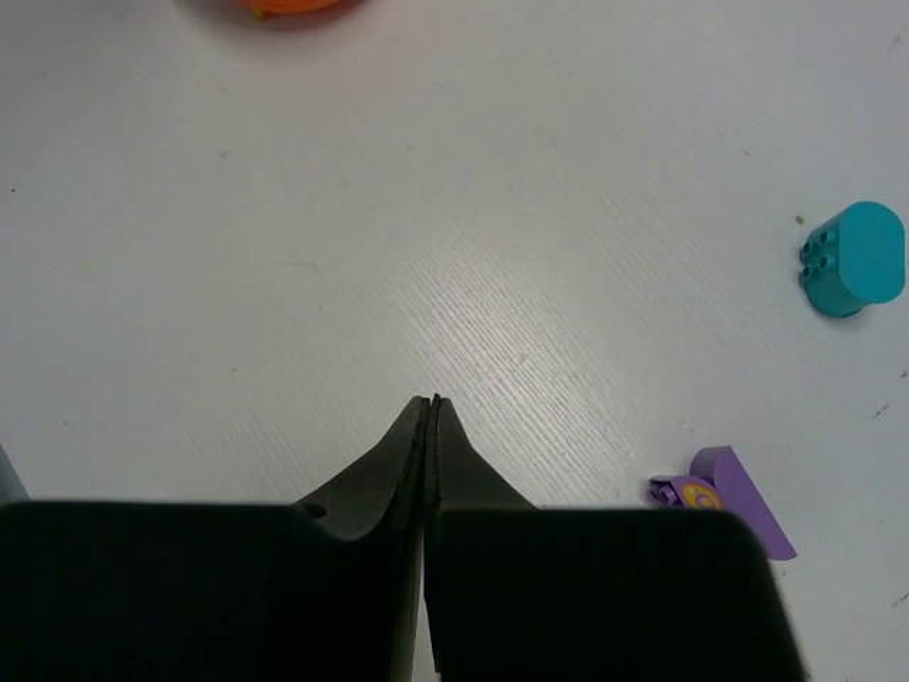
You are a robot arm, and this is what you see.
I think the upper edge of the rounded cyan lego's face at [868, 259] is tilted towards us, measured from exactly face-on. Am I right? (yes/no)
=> no
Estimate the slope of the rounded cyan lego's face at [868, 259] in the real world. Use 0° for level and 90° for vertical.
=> 1°
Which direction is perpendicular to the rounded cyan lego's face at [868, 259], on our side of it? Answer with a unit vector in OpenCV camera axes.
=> (-0.02, -0.22, -0.97)
